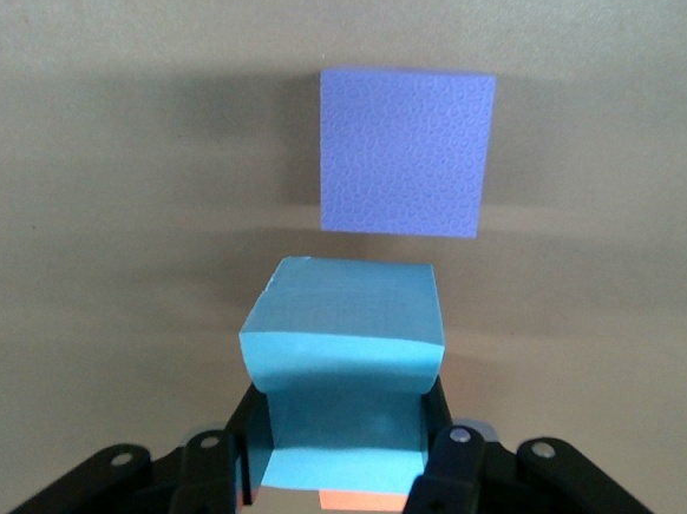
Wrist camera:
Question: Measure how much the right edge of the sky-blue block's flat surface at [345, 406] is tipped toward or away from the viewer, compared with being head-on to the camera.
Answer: Toward by 9 degrees

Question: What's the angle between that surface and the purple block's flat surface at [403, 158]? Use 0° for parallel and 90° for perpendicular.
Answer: 1 degree

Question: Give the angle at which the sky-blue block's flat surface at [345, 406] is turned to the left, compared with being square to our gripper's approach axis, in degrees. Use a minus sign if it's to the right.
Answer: 4

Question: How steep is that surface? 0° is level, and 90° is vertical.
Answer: 0 degrees

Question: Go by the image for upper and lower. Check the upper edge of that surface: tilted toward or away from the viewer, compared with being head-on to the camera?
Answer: Toward

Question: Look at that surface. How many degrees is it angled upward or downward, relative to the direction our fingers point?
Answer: Down by 16 degrees

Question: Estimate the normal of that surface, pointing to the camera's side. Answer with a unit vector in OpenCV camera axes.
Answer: [-0.12, 0.43, -0.89]

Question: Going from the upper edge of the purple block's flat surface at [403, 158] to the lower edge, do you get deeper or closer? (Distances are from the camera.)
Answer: Deeper

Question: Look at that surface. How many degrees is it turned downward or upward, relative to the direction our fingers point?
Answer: Down by 15 degrees

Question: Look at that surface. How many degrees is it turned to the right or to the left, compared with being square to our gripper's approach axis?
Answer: Left by 3 degrees

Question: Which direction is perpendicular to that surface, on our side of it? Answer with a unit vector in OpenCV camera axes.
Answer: [-0.10, 0.42, -0.90]

